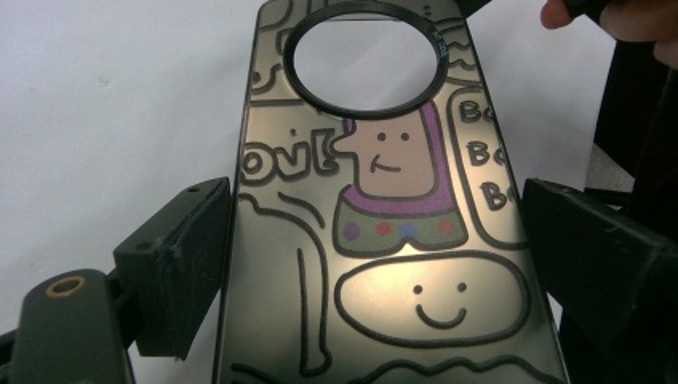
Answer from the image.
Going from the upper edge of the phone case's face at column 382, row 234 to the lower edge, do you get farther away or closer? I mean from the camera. Closer.
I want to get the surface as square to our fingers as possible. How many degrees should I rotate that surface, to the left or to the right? 0°.
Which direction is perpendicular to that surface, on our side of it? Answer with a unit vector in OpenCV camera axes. (0.00, -0.44, -0.90)
